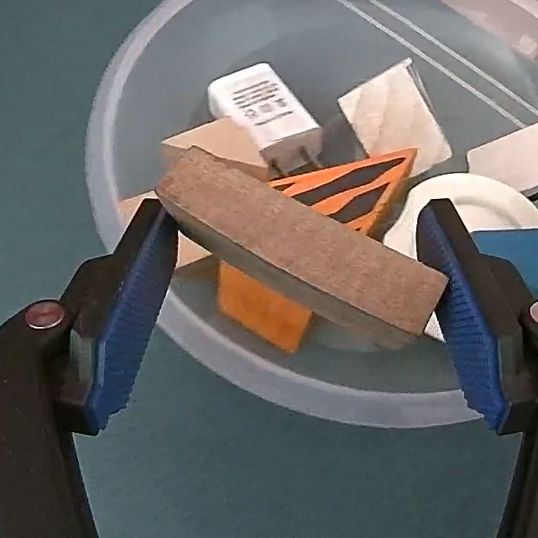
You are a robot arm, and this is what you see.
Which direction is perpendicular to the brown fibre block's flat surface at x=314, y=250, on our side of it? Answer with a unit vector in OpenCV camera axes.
(-0.07, -0.26, -0.96)
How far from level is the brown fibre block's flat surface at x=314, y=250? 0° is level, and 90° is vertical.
10 deg
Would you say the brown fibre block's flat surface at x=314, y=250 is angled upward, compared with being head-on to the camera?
yes
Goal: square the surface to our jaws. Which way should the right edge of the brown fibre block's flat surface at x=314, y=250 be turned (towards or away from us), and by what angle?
turn it away from us by 2 deg
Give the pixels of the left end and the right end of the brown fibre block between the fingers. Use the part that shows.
x=166, y=171 and x=428, y=321
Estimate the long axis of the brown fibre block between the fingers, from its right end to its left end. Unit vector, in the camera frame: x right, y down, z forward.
(-0.84, -0.51, 0.18)
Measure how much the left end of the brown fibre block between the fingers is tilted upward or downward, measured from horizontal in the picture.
upward by 30 deg
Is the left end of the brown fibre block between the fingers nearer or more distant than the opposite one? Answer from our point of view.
more distant
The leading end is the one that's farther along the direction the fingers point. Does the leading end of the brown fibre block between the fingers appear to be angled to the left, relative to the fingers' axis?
yes
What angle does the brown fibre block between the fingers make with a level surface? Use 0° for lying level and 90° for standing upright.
1 deg
